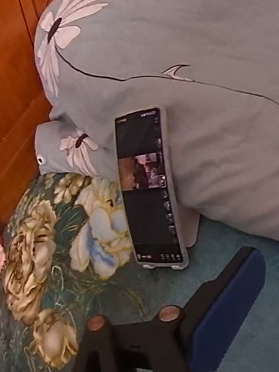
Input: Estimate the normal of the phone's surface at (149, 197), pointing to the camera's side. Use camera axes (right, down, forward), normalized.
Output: [-0.63, 0.15, -0.76]
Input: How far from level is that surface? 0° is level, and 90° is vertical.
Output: 46 degrees.
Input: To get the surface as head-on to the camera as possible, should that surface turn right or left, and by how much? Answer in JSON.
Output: {"turn": "right", "degrees": 37}
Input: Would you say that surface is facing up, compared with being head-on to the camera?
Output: No.
